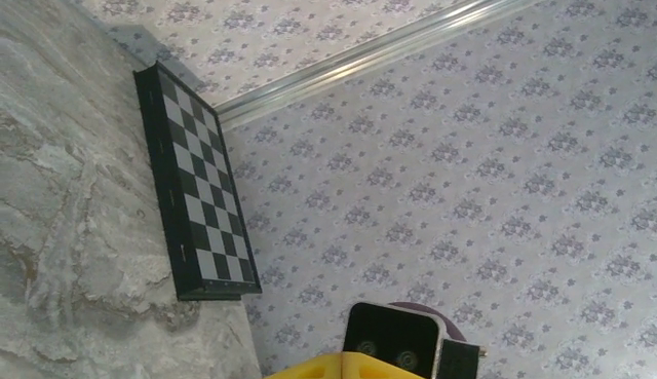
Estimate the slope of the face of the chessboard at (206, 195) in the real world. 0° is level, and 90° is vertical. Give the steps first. Normal (right, down, forward): (0.93, -0.35, -0.15)
Up: (0.93, -0.34, -0.15)
Result: 0°.
